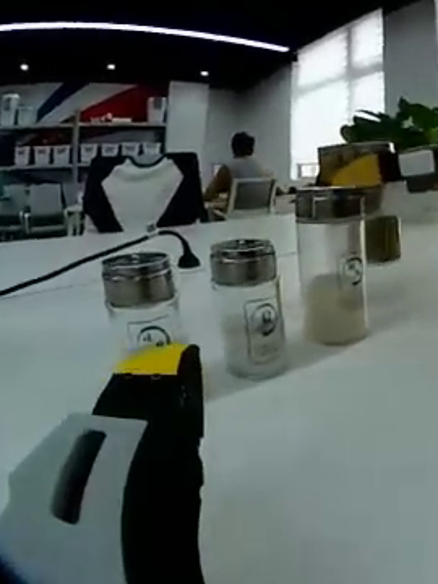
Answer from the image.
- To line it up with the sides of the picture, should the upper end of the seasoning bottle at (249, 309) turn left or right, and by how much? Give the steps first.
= Ends: upper (246, 239); lower (257, 379)
Result: Turn it right by 4°.
